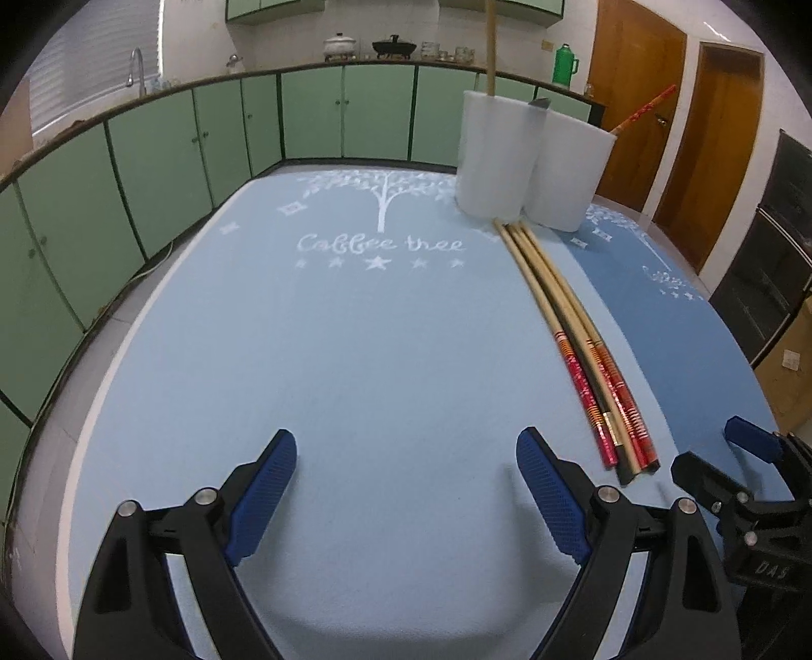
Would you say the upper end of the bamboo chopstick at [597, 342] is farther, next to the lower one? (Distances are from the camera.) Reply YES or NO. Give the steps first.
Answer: Ends: upper [520, 222]; lower [652, 472]
Axis, lower to upper (right, down, forward): x=-0.08, y=-0.73, z=0.67
Result: YES
